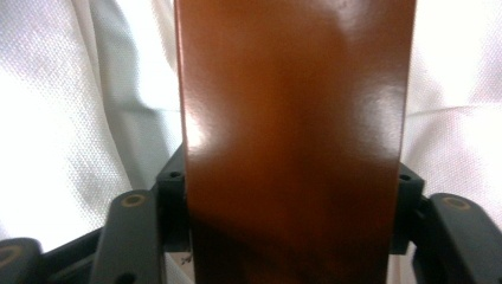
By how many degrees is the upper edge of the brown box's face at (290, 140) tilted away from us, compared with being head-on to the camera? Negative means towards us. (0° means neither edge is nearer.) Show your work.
Normal (right, down, forward): [-0.04, 0.19, -0.98]
Result: -10
